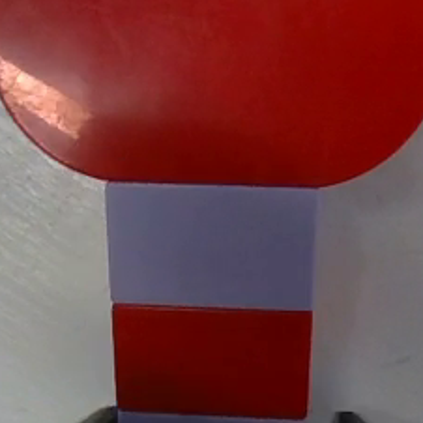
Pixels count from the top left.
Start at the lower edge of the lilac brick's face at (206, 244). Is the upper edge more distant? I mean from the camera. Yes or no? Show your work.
Normal (right, down, forward): [-0.07, 0.38, -0.92]
Result: No.
